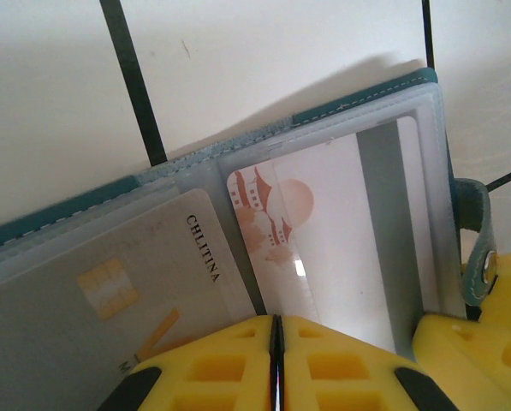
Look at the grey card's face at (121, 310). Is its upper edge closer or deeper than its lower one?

closer

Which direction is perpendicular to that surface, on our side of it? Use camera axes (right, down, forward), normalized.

(0.43, 0.08, -0.90)

